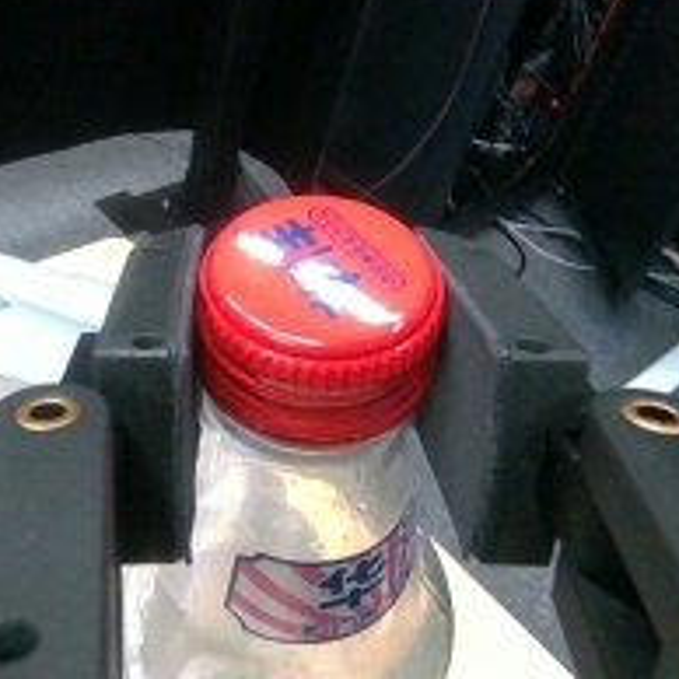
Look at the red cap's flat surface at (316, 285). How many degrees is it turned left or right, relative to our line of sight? right by 8 degrees
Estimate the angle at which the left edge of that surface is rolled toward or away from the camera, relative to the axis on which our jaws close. toward by 1 degree
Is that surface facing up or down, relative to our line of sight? up
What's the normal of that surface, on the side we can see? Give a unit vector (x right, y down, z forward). x=0.11, y=-0.72, z=-0.69
